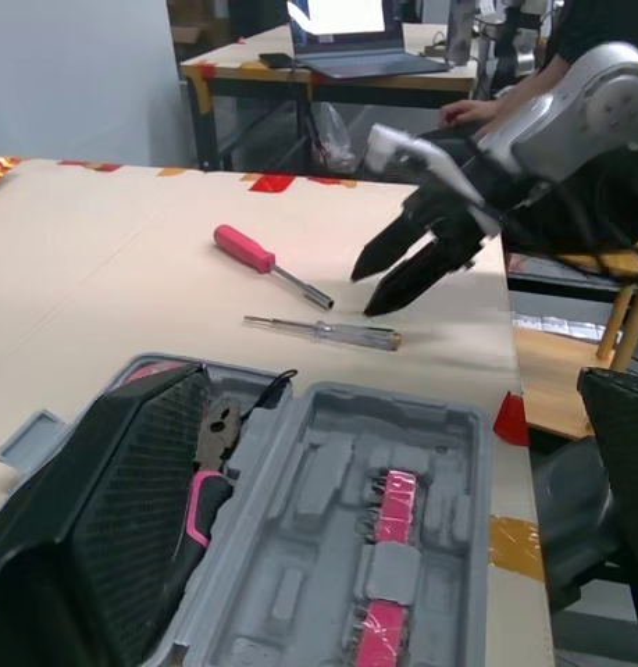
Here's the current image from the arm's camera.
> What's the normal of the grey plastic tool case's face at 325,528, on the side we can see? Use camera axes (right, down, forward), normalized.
[0.04, -0.80, -0.60]
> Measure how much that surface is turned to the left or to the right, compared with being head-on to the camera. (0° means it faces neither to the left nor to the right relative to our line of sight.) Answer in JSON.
{"direction": "right", "degrees": 3}
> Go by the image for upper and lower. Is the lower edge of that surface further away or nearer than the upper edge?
Nearer
